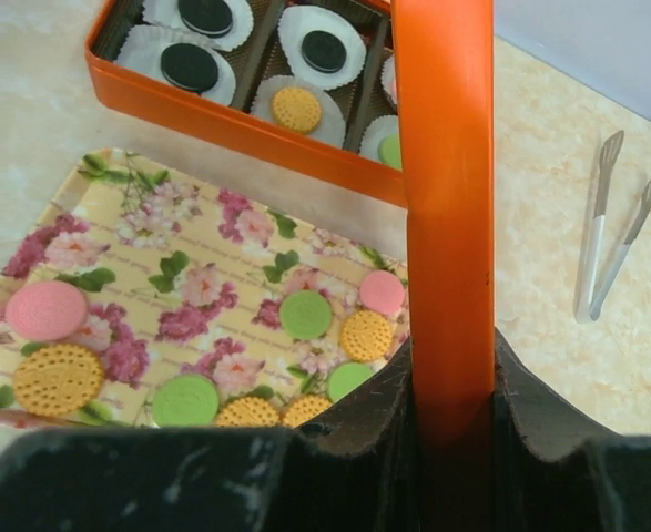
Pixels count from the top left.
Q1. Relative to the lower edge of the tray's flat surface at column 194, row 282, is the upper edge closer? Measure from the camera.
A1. no

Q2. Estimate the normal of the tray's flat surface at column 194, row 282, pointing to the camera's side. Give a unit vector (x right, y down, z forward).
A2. [0.21, -0.31, -0.93]

